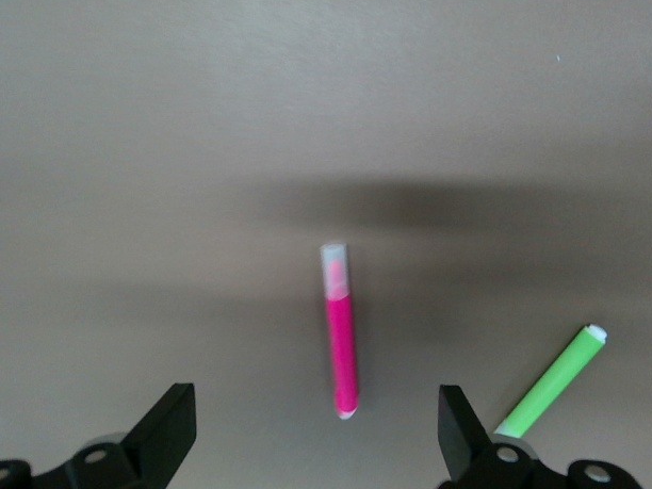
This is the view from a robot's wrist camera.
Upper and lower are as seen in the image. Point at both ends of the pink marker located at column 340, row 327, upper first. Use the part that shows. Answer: column 332, row 243 and column 349, row 418
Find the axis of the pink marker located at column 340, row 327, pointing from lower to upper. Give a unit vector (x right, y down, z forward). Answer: x=-0.10, y=-0.95, z=-0.29
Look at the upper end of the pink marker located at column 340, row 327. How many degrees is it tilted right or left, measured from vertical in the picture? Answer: 6° left.
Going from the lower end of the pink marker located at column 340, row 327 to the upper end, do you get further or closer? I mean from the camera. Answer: Closer.
